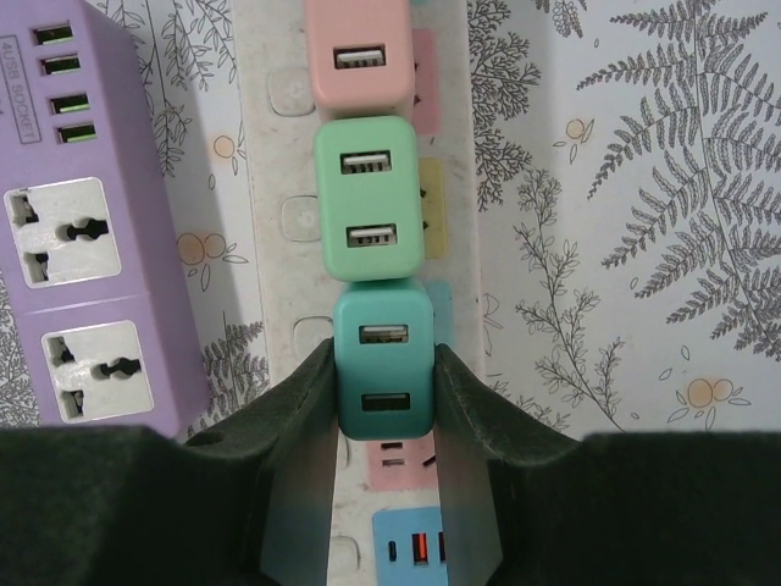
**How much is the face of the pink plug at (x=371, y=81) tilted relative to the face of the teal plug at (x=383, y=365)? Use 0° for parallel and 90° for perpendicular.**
1 degree.

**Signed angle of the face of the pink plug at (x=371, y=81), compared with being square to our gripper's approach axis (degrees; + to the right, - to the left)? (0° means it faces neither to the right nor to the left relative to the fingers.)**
-1

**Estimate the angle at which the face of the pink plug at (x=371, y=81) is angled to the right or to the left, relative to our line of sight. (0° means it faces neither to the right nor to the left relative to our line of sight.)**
3 degrees left.

